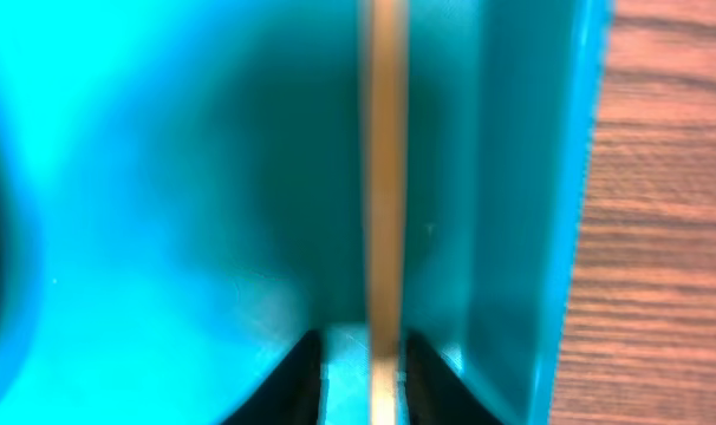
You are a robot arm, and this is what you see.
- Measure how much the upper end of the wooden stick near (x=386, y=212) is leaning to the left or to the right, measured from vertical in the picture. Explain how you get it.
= Ends: upper (x=387, y=0); lower (x=384, y=424)
Result: 0°
